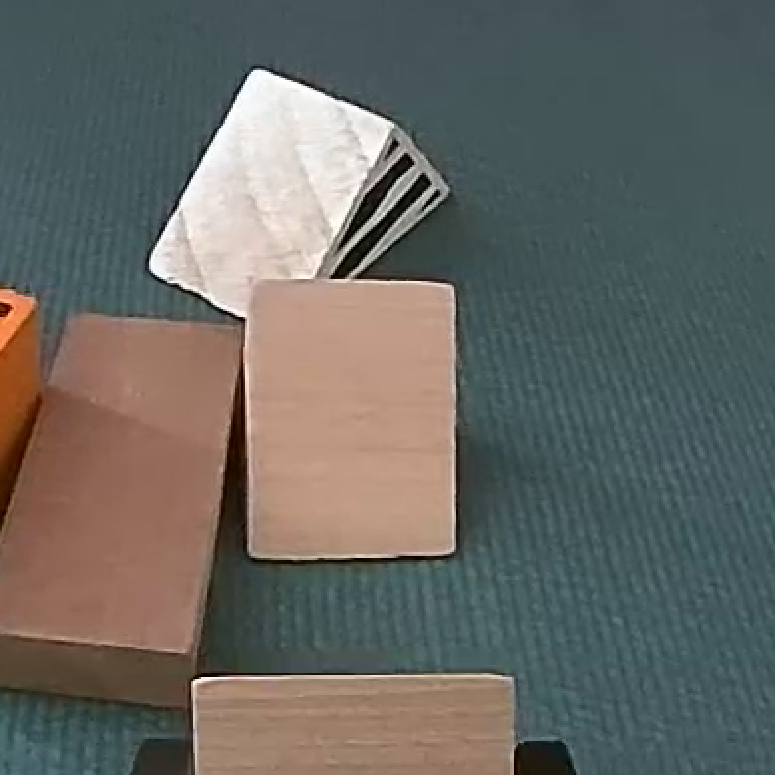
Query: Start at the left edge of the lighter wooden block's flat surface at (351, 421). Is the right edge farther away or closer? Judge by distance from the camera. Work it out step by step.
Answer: Normal (right, down, forward): [0.20, -0.07, -0.98]
Result: Farther away.
